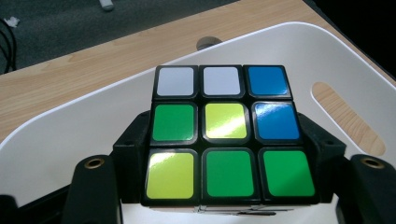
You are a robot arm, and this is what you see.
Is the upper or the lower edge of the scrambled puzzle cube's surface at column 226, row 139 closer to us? lower
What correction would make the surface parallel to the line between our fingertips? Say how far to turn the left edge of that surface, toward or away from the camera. 0 degrees
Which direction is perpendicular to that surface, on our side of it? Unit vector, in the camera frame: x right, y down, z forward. (-0.01, -0.51, -0.86)
